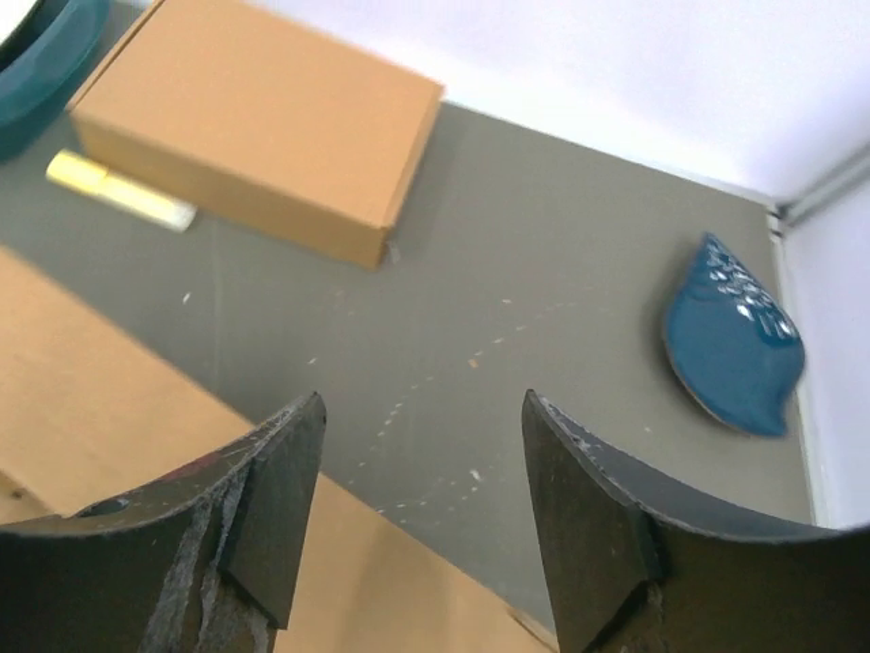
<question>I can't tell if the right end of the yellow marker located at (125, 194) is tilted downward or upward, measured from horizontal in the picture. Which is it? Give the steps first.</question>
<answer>Ends: right (191, 223); left (50, 161)
Result: Down.</answer>
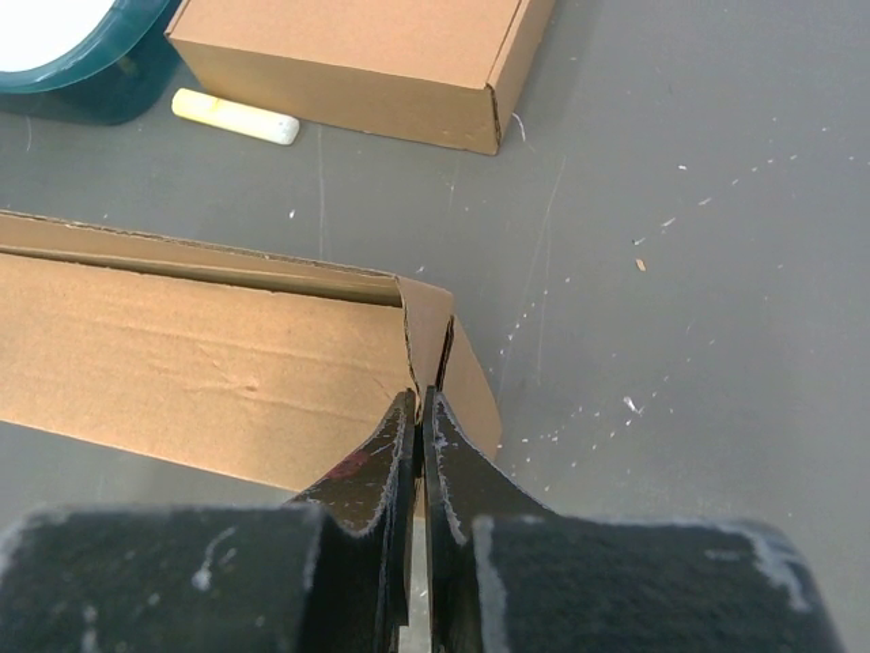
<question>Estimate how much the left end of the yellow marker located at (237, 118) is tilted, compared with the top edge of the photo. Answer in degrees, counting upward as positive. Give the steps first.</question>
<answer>Ends: left (172, 100); right (297, 134)
Result: 15</answer>
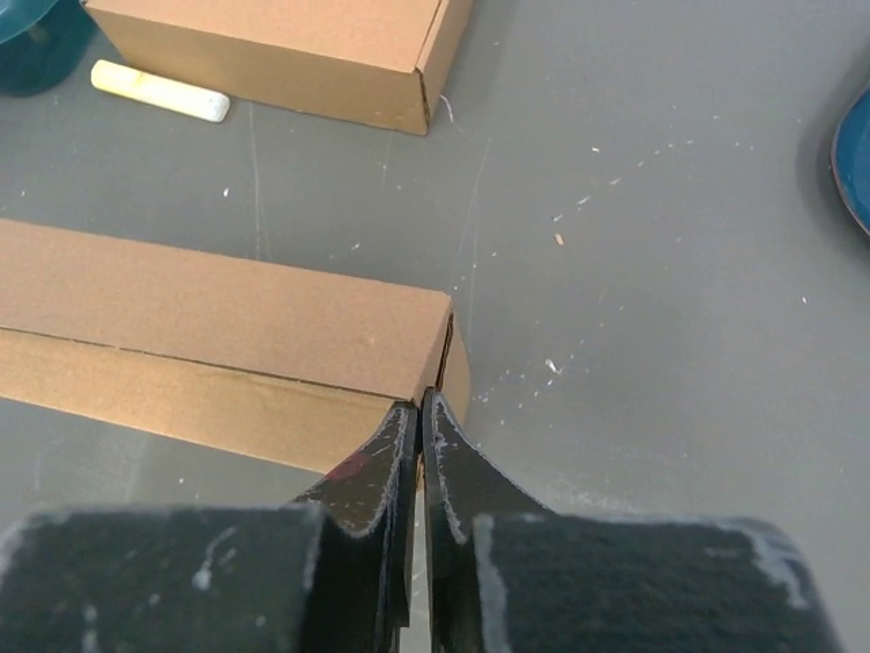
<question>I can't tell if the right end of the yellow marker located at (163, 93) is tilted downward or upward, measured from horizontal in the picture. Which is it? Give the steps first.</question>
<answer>Ends: right (228, 111); left (91, 73)
Result: Down.</answer>
